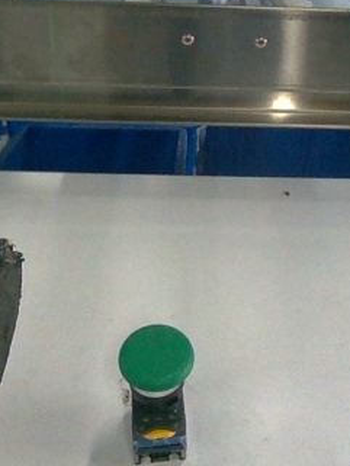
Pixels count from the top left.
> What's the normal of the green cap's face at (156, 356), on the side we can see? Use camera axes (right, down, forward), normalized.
[-0.04, -0.77, -0.64]
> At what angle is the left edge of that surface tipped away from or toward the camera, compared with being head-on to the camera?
4 degrees away.
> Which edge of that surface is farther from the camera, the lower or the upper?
Upper.
